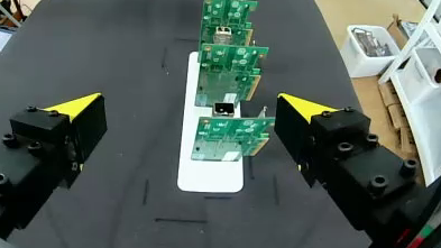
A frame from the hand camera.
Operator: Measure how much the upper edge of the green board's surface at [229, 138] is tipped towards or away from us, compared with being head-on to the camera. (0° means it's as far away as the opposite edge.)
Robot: 68 degrees towards us
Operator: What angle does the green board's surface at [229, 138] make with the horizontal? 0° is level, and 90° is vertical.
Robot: 89 degrees
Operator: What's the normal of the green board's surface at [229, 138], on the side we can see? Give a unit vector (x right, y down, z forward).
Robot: [0.03, 0.90, -0.43]
